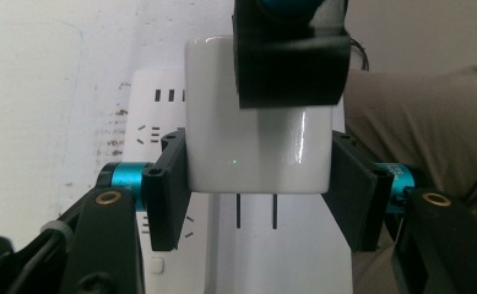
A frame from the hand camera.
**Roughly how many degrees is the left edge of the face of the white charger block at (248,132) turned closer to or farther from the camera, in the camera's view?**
1° farther

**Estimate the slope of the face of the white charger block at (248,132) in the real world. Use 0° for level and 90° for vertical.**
18°

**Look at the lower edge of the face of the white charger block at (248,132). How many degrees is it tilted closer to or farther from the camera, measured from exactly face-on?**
4° farther

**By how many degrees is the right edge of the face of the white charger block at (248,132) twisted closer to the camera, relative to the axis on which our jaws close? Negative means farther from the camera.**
4

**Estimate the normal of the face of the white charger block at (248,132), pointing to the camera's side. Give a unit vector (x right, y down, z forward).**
(-0.05, 0.12, -0.99)

